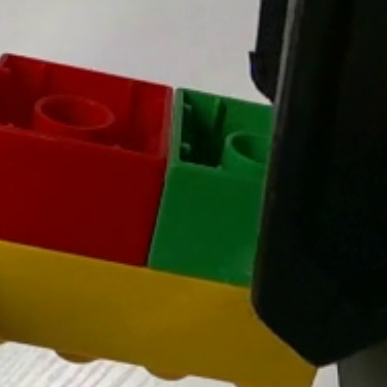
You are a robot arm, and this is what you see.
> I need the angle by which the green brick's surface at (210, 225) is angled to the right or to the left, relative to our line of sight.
1° to the right
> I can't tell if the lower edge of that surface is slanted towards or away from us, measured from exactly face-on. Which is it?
away from us
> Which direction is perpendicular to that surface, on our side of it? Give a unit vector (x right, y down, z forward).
(0.00, 0.47, -0.88)
